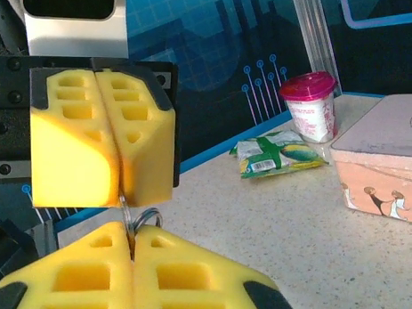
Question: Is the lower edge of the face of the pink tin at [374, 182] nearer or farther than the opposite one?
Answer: Farther.

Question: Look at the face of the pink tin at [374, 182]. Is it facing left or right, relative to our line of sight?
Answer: Left.

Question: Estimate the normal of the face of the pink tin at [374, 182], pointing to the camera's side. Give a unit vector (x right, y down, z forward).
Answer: [-0.67, 0.49, -0.56]

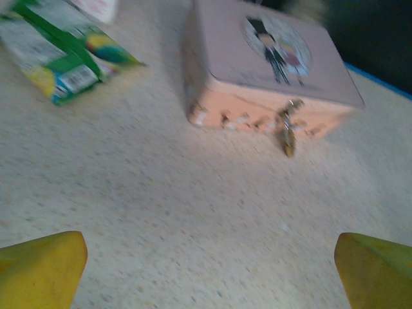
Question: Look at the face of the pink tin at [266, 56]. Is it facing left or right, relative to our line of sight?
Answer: Right.

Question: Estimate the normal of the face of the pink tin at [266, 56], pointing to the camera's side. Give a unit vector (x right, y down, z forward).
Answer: [0.34, -0.45, -0.82]

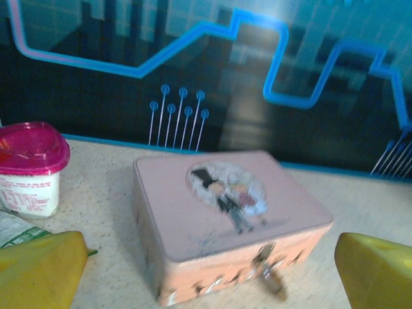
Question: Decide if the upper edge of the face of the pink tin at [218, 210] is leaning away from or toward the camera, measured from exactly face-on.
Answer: Away.

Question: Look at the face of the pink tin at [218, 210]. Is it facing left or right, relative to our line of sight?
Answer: Right.

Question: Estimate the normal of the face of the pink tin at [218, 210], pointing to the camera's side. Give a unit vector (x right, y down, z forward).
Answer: [0.22, -0.82, -0.53]

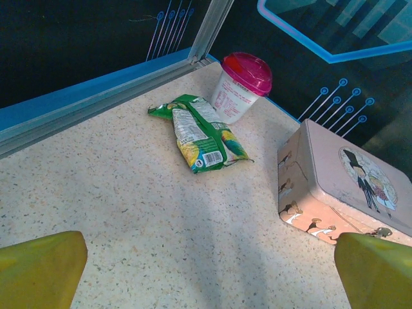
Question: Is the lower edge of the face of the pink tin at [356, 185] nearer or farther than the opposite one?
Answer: Nearer.

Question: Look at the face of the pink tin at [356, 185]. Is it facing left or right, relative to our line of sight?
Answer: Right.

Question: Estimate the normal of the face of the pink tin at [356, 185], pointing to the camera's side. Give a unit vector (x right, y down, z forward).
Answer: [0.42, -0.62, -0.67]

